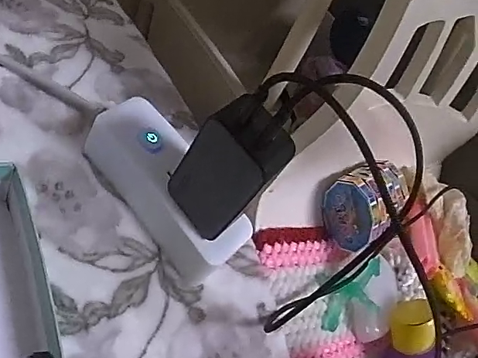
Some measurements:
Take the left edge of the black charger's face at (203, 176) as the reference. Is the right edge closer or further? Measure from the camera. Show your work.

Normal (right, down, forward): x=-0.53, y=0.42, z=-0.74
Result: Closer.

